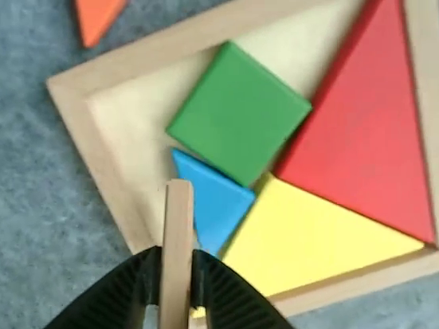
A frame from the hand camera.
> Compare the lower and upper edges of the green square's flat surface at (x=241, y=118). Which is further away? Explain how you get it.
Normal (right, down, forward): (0.10, 0.31, -0.94)
Result: lower
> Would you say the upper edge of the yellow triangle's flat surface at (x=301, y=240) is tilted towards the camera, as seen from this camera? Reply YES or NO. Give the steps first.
Normal (right, down, forward): (0.09, 0.31, -0.95)
Result: YES
